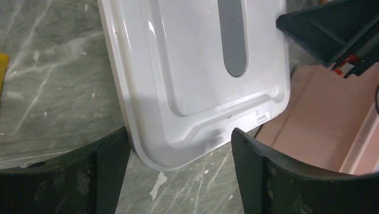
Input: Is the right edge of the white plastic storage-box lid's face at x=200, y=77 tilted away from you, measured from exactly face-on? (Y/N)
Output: Y
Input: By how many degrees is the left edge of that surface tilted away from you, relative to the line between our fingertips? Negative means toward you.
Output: -38
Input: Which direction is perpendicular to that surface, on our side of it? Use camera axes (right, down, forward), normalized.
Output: (0.61, 0.05, -0.79)
